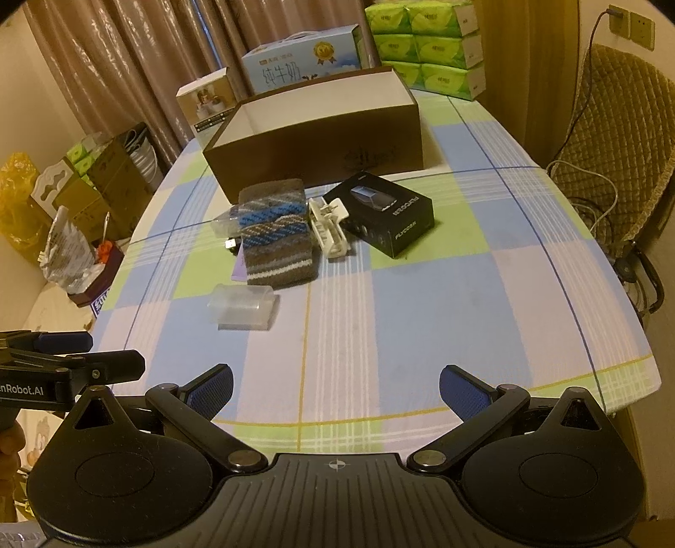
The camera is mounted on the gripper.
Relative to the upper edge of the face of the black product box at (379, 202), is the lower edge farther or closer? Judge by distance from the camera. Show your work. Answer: Normal (right, down, forward): (-0.22, -0.64, -0.74)
Result: Closer.
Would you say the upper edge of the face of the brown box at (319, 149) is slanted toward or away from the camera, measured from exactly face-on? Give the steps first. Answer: Normal (right, down, forward): (-0.01, 0.78, -0.62)
Result: Toward the camera.
